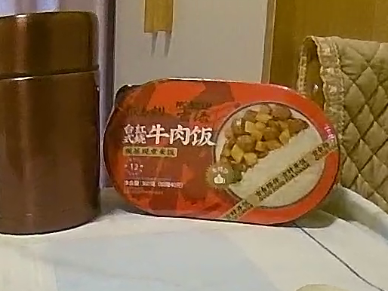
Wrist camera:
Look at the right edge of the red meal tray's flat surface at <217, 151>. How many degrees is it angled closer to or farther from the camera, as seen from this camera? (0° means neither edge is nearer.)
5 degrees closer
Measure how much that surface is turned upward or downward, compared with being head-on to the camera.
5 degrees up
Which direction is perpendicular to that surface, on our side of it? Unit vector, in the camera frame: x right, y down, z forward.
x=-0.12, y=-0.10, z=-0.99
